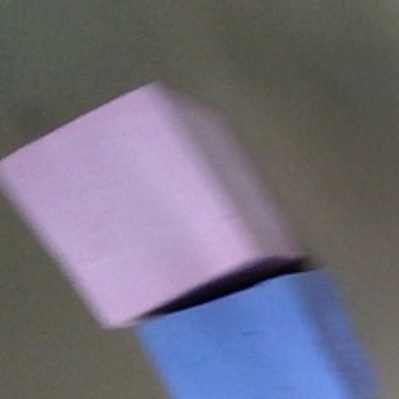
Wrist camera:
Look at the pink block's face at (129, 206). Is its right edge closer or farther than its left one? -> Closer.
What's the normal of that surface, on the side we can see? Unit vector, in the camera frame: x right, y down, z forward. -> [-0.38, -0.05, -0.92]
